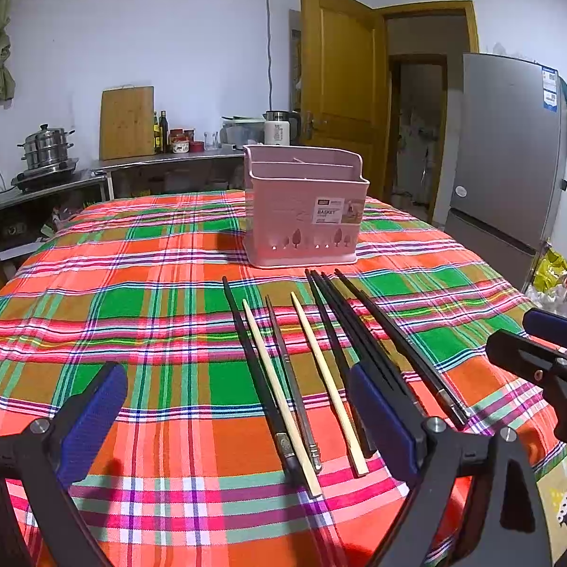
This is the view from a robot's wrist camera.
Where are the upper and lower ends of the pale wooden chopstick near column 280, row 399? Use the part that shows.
column 243, row 299 and column 317, row 496
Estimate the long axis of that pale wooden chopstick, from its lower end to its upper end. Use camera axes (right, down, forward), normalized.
(-0.32, -0.51, 0.80)
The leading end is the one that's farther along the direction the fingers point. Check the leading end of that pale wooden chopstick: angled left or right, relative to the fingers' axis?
left
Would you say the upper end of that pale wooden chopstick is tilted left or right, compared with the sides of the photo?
left
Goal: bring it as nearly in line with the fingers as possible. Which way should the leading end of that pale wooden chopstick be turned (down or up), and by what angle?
turn it down by 15°
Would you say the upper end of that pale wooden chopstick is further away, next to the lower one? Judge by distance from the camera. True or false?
true
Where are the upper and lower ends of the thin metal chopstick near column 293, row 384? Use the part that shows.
column 265, row 296 and column 318, row 472
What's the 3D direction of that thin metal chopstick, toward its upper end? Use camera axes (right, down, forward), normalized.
(-0.23, -0.52, 0.82)
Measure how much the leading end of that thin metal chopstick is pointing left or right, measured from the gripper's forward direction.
left by 6°
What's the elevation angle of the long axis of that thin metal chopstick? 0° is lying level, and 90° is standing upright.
0°
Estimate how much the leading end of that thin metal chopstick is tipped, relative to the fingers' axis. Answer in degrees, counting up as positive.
16
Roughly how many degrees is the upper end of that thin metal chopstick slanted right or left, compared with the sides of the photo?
left by 17°
